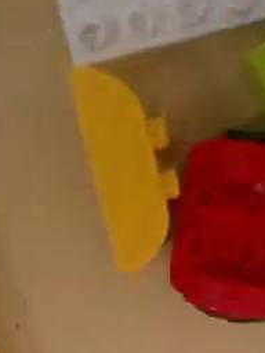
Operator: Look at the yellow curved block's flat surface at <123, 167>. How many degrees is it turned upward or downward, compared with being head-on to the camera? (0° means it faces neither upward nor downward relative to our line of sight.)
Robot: down by 3°
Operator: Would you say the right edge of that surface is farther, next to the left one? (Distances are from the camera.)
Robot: no
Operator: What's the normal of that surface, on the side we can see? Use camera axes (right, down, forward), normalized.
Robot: [-0.12, 0.08, -0.99]
